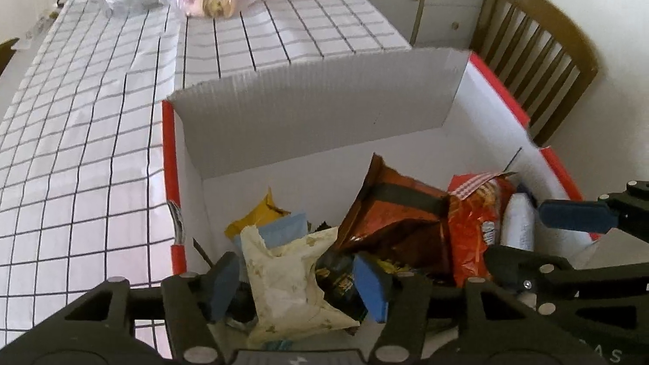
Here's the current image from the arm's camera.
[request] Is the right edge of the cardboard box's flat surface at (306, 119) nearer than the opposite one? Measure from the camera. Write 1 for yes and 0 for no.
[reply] 0
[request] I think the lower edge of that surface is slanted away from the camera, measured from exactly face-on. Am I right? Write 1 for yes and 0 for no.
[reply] 1
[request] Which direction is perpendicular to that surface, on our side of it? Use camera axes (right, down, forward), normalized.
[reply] x=0.32, y=0.77, z=-0.56
